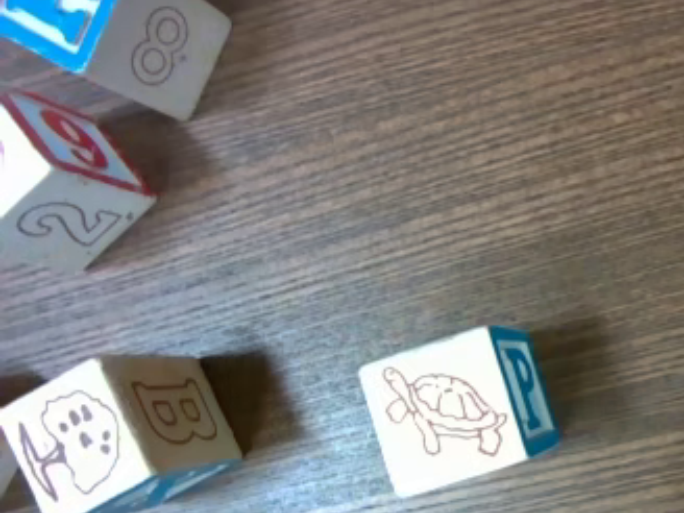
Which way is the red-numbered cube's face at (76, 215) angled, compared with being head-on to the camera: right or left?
Right.
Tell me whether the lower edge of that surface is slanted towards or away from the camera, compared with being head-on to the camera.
Away from the camera.
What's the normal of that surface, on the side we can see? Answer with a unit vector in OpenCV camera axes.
x=0.50, y=0.71, z=-0.50
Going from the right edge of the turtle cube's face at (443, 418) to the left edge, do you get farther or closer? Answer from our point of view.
Farther.
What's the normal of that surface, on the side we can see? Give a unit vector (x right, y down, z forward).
x=-0.51, y=-0.14, z=-0.85
